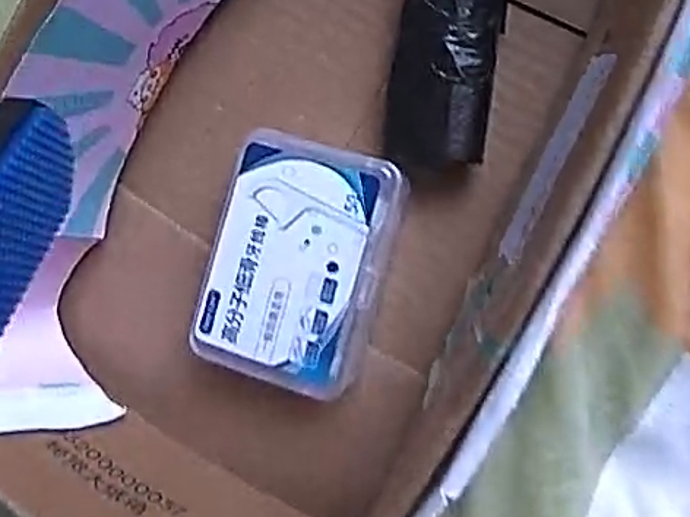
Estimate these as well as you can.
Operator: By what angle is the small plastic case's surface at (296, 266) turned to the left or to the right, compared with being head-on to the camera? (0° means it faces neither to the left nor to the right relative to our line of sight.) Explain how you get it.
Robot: Normal (right, down, forward): x=-0.24, y=0.04, z=-0.97
Result: To the left by 17 degrees.
